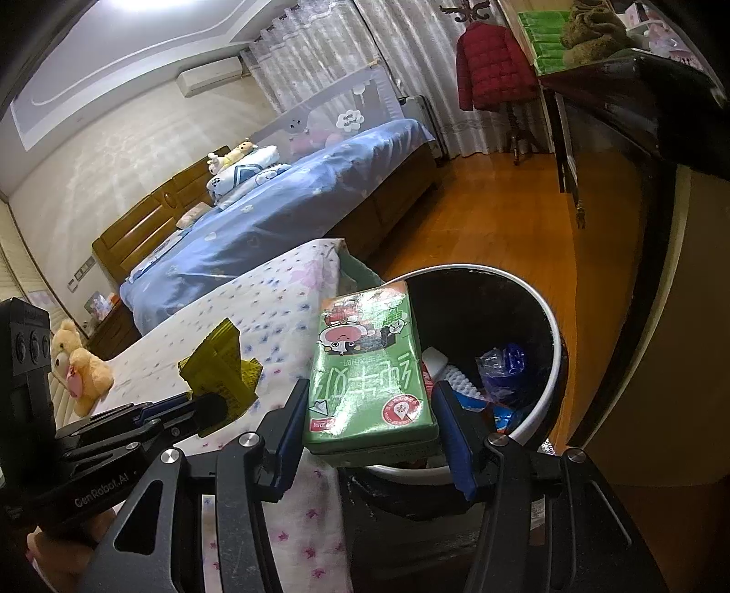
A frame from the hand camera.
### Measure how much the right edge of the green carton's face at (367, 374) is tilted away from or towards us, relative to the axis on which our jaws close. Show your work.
Normal (right, down, forward): [-0.28, -0.75, -0.60]
Line between the fingertips: [1.00, 0.00, -0.02]
Result: 16° towards

